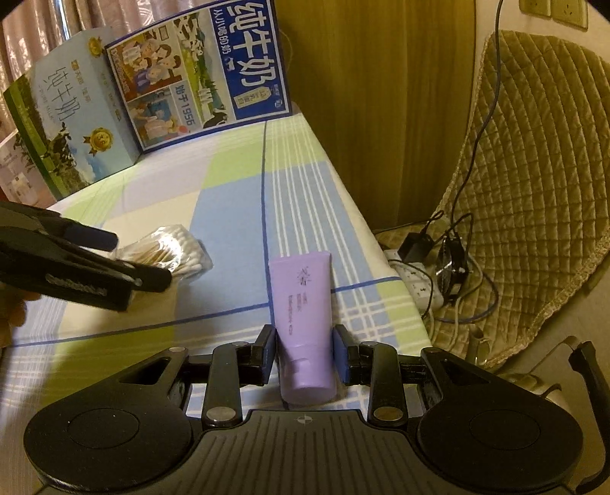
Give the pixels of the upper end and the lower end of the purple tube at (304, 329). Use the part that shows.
(298, 253) and (310, 404)
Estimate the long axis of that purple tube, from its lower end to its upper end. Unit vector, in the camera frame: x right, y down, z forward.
(-0.07, -0.75, 0.66)
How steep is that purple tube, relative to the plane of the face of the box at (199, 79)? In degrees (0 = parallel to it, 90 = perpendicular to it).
85 degrees
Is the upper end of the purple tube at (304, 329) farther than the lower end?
yes
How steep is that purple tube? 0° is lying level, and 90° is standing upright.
3 degrees
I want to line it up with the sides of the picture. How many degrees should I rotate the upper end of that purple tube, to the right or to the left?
turn it 5 degrees right
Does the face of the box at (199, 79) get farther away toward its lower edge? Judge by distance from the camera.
yes
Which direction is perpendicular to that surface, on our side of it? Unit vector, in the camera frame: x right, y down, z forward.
(0.10, 0.69, -0.71)
